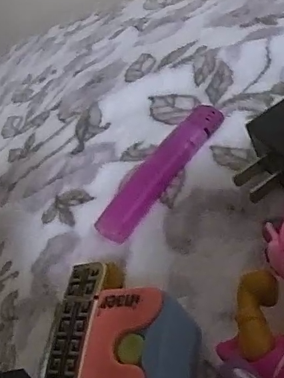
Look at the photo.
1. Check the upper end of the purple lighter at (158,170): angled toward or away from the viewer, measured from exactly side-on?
Away from the viewer.
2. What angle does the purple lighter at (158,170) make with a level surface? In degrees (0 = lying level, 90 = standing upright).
1 degree.
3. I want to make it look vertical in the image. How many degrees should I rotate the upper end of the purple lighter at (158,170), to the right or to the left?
Turn it to the left by 40 degrees.
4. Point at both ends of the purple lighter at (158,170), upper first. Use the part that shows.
(216,106) and (105,239)
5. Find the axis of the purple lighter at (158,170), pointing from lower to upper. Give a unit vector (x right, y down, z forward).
[0.61, -0.74, 0.29]
